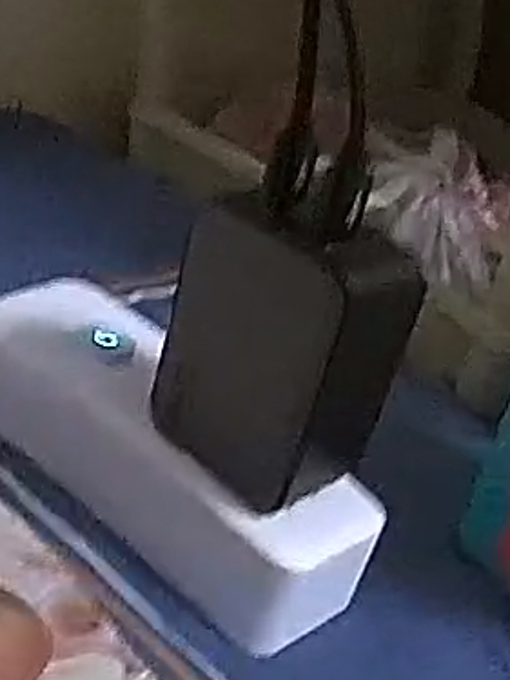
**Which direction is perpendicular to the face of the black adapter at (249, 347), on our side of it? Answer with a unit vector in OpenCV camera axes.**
x=-0.53, y=0.26, z=-0.81

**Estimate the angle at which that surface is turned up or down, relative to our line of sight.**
18° down

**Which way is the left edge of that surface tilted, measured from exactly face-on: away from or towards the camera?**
away from the camera

